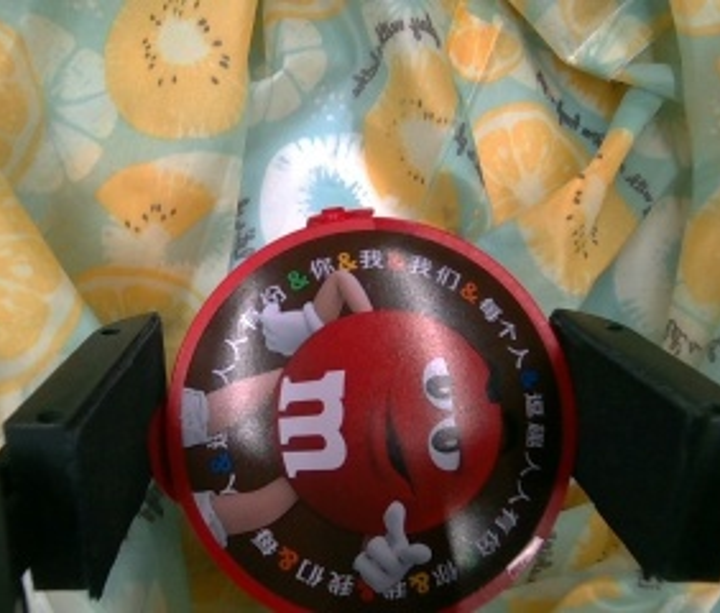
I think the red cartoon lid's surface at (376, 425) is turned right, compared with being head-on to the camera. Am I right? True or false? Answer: true
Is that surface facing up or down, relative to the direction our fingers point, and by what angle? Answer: 20 degrees up
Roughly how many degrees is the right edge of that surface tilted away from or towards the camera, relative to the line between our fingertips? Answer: 1 degree away from the camera
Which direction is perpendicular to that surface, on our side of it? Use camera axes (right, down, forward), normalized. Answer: [0.11, -0.03, -0.99]
